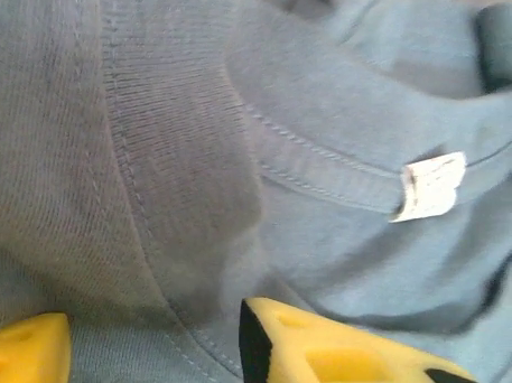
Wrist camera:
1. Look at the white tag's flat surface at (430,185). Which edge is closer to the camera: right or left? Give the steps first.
Normal (right, down, forward): [0.63, 0.20, -0.75]
Result: left
